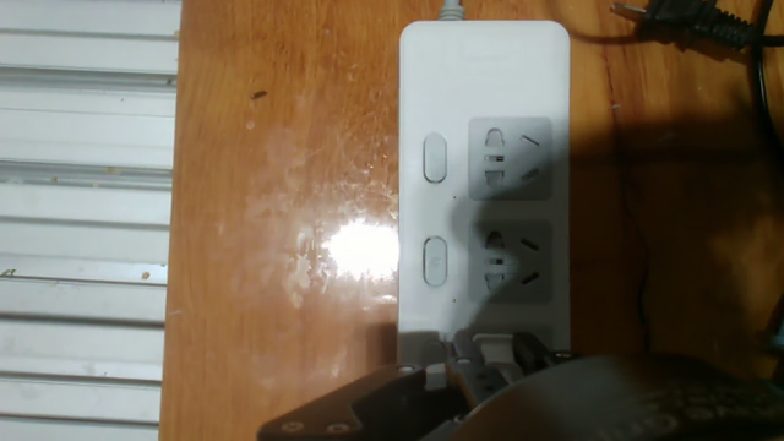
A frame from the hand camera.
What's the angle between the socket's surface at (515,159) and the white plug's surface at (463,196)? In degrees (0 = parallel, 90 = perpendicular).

0 degrees.

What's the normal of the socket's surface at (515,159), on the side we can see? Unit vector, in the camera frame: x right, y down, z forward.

(-0.03, -0.02, -1.00)

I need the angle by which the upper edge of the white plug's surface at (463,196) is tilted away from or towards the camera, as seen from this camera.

Away from the camera by 4 degrees.

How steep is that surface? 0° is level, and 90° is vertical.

1 degree.

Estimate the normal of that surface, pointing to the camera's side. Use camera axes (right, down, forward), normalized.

(-0.03, -0.02, -1.00)

